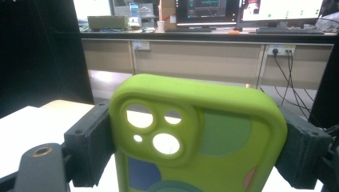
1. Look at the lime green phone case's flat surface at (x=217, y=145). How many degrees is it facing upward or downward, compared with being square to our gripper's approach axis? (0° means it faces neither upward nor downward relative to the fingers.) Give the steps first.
Normal (right, down, forward): [-0.16, 0.35, -0.92]
Fingers: [0.00, -0.31, 0.95]
Result: 3 deg downward
